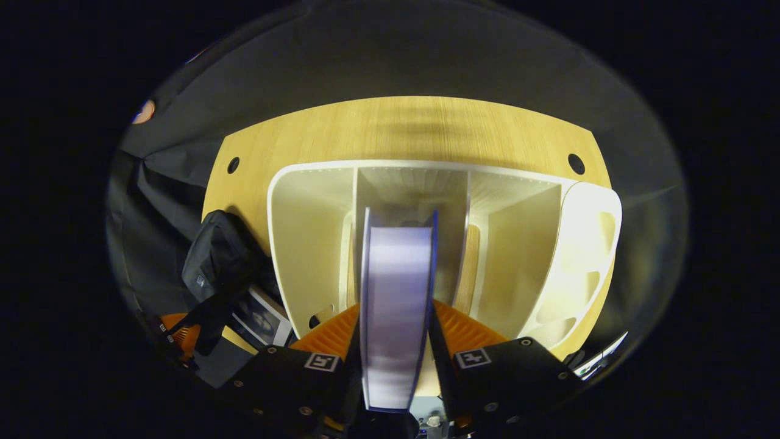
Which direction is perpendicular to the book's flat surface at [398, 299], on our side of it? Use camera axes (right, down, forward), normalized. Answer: x=-0.03, y=-0.24, z=-0.97
